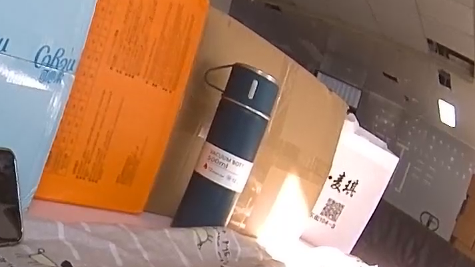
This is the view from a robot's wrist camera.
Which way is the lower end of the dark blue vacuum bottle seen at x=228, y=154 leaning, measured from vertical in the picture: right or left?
left
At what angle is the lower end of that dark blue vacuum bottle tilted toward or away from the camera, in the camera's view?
4° away
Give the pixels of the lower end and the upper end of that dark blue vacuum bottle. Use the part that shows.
x=193, y=236 and x=258, y=70
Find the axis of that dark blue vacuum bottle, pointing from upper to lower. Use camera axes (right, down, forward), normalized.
[-0.39, 0.92, 0.03]
